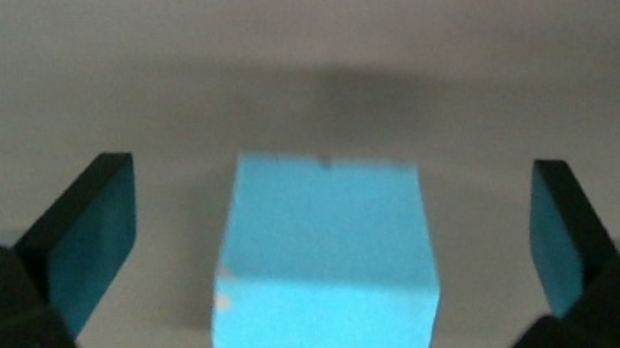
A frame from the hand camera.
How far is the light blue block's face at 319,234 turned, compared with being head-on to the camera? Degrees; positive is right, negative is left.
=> 5
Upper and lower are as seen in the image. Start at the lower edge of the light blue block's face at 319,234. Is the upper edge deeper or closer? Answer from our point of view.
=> Deeper
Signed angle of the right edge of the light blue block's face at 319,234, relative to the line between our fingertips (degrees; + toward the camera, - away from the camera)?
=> -7
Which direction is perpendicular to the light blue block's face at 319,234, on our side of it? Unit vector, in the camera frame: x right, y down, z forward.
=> [0.05, -0.79, -0.61]
